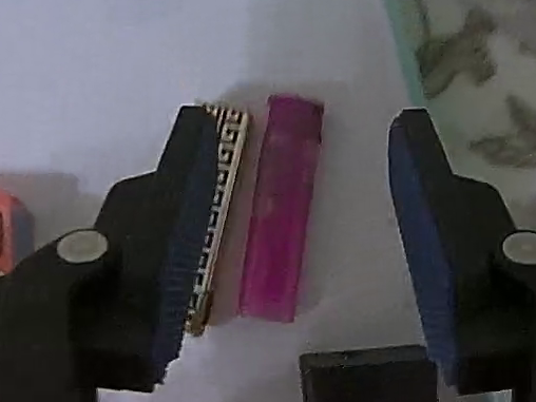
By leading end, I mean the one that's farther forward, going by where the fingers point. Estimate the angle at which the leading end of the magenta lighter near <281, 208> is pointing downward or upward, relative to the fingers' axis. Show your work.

Ends: upper <298, 96>; lower <265, 319>
Axis, lower to upper (right, down, forward): x=0.15, y=-0.99, z=0.08
Fingers: x=0.04, y=-0.60, z=0.80
Result: Up by 48°.

